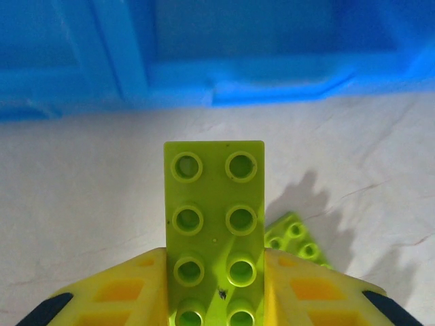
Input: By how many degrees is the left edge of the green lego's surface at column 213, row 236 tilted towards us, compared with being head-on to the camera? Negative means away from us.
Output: -3
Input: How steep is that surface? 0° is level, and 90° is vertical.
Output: 8 degrees.
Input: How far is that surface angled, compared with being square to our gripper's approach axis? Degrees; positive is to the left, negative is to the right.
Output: 3
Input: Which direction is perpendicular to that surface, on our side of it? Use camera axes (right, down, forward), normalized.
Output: [-0.03, 0.01, -1.00]
